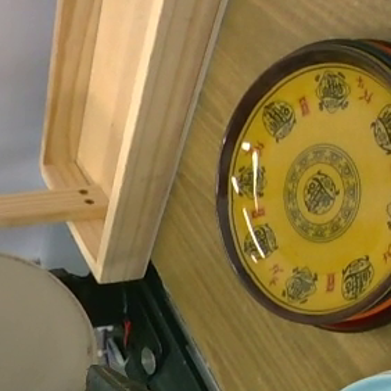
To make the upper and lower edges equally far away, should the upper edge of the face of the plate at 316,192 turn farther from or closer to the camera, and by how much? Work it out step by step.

Normal (right, down, forward): (-0.85, 0.06, -0.53)
Result: turn it 4° farther from the camera

